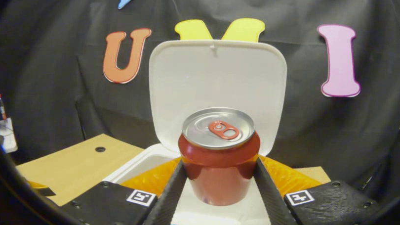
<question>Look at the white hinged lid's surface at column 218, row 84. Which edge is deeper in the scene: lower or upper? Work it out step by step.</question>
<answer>Normal (right, down, forward): [-0.28, 0.36, -0.89]
Result: The lower edge.</answer>
